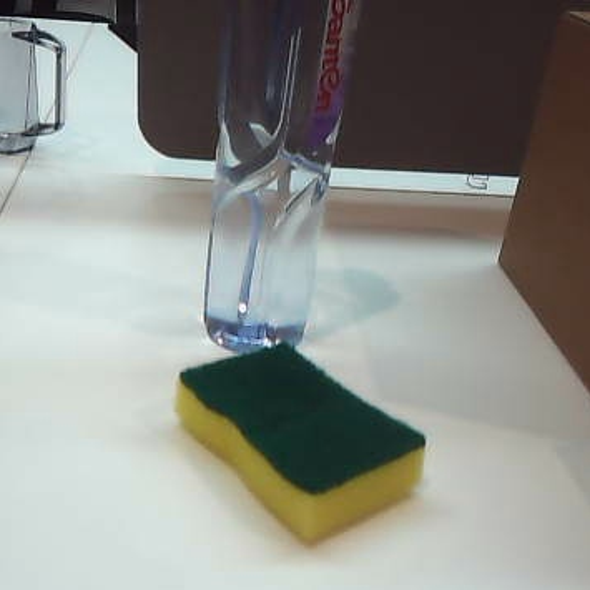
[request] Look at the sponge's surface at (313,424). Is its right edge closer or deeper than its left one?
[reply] Deeper
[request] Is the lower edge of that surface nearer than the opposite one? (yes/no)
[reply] Yes
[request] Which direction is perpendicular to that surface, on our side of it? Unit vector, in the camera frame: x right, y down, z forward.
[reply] x=0.11, y=-0.89, z=-0.45
